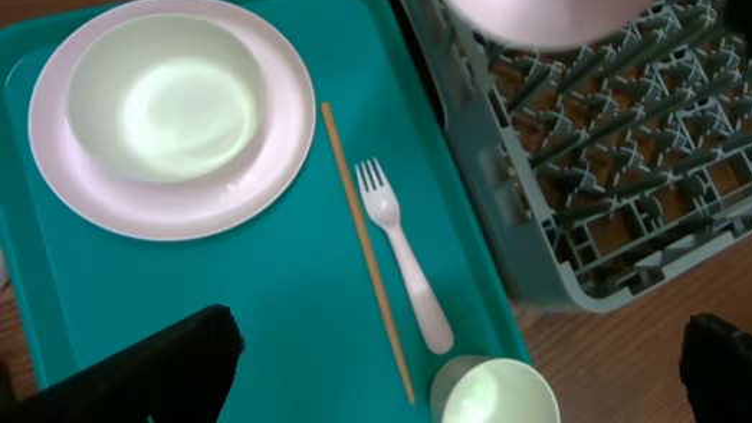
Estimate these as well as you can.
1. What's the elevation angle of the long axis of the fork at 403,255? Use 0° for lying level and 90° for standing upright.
1 degree
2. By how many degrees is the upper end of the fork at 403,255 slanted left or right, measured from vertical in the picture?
Left by 24 degrees
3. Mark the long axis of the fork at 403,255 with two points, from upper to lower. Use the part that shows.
363,162 and 446,351
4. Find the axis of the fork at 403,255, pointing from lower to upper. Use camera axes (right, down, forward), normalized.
(-0.40, -0.91, 0.11)
